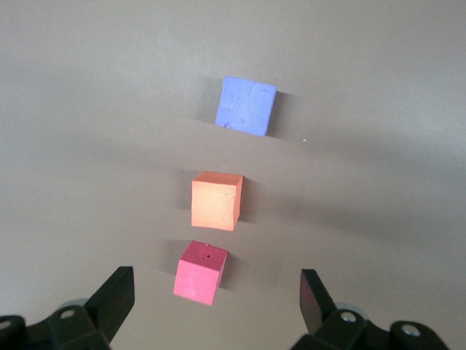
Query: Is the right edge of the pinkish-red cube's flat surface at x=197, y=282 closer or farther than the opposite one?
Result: Closer
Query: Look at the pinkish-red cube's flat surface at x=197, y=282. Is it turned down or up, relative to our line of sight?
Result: Down
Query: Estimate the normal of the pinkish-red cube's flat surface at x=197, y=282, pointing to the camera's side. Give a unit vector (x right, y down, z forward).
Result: [-0.18, 0.21, -0.96]
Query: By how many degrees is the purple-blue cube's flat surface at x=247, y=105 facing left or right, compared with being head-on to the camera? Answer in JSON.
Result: {"direction": "left", "degrees": 8}
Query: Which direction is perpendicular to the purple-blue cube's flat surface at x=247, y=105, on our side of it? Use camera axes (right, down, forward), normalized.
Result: [-0.18, 0.23, -0.96]
